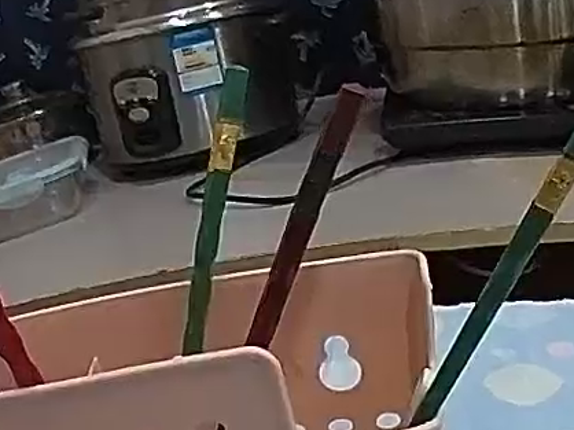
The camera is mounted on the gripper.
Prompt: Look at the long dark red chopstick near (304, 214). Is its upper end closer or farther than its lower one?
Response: Closer

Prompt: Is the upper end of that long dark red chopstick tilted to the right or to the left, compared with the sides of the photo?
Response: Right

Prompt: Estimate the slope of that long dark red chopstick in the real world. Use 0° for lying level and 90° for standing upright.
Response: 62 deg

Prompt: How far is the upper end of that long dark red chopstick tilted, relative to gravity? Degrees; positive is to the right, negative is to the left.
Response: 28

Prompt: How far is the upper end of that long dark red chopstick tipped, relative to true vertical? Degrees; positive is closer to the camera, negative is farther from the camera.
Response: 1

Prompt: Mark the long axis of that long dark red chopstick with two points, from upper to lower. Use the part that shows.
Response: (354, 84) and (256, 346)

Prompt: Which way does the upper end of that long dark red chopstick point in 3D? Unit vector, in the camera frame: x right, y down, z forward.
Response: [0.31, -0.90, -0.30]

